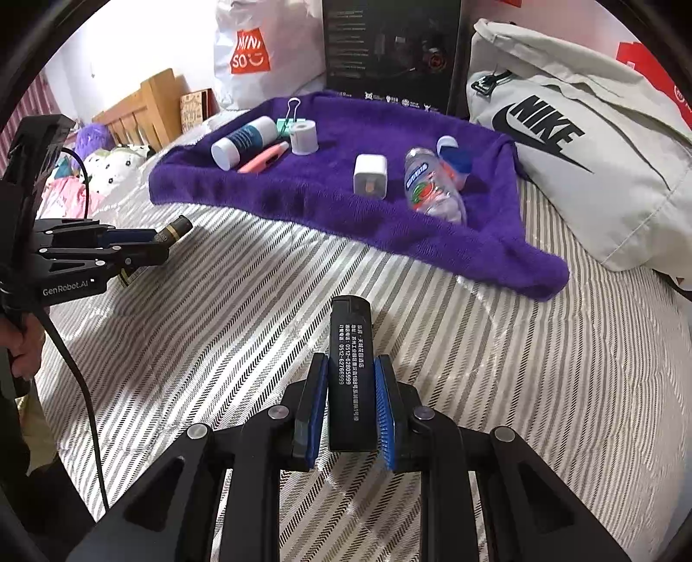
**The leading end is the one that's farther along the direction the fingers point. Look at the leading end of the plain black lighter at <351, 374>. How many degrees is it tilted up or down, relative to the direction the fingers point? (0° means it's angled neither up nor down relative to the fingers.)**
up by 46 deg

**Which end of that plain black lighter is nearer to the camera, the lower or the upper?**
the lower end

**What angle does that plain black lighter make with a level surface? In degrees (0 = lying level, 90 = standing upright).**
4 deg

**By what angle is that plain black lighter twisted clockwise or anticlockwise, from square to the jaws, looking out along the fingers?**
anticlockwise by 1 deg

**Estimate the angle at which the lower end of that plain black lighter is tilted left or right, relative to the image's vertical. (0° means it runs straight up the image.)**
0 deg

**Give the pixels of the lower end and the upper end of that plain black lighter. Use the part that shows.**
<352, 452> and <350, 295>

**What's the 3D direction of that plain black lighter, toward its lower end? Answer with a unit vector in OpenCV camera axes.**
(0.00, 0.85, -0.52)

